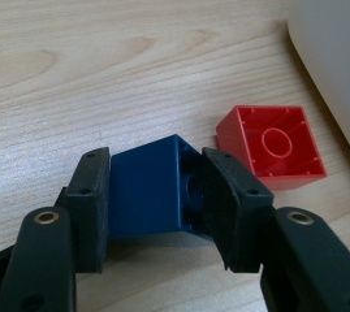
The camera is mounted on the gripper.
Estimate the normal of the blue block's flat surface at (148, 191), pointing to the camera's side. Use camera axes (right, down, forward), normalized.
x=-0.45, y=-0.32, z=-0.84
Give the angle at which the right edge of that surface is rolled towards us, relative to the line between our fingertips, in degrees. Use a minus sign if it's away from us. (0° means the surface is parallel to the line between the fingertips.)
35
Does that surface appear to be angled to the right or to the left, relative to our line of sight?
Left.
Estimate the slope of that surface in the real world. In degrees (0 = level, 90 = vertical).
44 degrees.
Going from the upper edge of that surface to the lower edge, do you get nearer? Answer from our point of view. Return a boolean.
True
